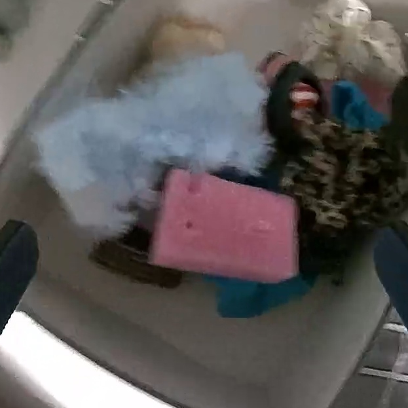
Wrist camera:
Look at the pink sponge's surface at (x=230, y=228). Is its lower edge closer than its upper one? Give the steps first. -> Normal (right, down, forward): [0.30, -0.29, -0.91]
Result: Yes
